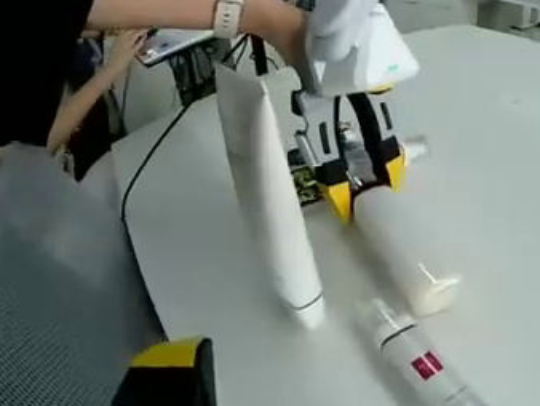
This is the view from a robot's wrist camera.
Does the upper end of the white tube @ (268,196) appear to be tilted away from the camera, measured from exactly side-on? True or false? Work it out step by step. Ends: upper (232,63); lower (317,324)
Axis, lower to upper (right, down, forward): x=-0.27, y=-0.79, z=-0.55
Result: false
